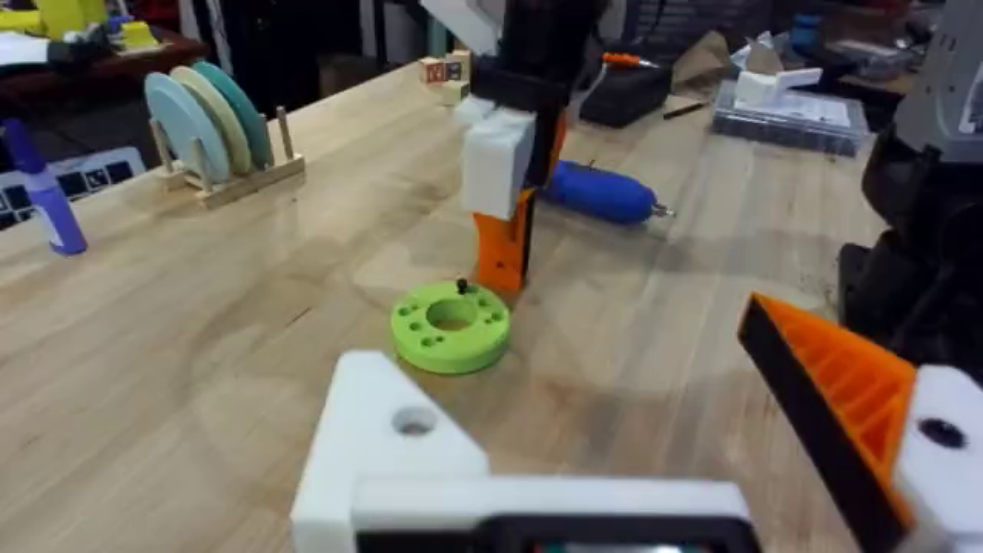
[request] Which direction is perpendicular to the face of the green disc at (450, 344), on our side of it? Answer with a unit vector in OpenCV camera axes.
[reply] [0.05, -0.80, -0.60]
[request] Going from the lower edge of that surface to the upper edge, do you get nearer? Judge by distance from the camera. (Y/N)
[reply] N
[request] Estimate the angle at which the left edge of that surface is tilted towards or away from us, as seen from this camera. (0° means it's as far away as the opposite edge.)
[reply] 0°
